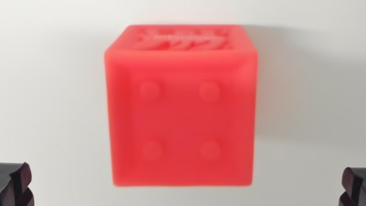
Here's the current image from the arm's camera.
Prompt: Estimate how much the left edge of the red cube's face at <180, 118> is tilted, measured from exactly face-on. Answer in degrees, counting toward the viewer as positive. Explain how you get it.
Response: Normal (right, down, forward): [0.06, 0.33, -0.94]
Result: 3

